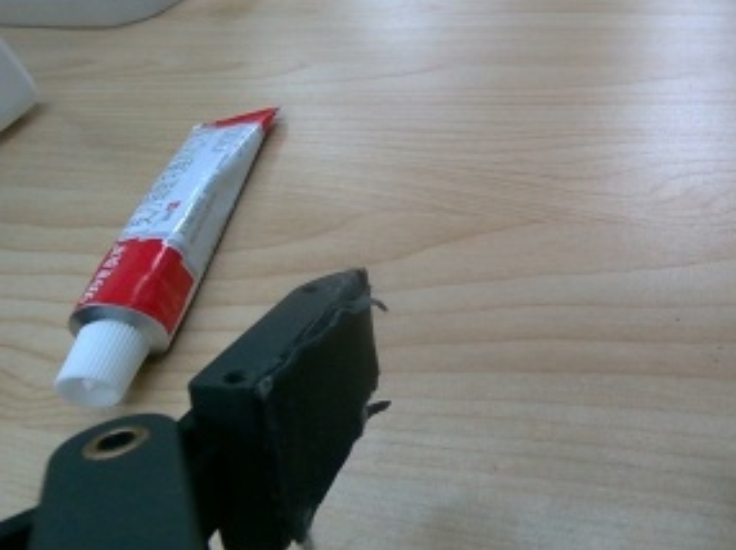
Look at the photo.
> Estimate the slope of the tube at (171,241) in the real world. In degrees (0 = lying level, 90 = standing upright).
2°.
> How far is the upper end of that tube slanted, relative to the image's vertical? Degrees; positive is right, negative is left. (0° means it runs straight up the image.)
30
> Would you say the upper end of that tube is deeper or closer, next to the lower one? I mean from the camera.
Deeper.
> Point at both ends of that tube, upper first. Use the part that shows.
(254,98) and (76,403)
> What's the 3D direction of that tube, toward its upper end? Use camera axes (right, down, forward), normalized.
x=0.13, y=-0.71, z=0.69
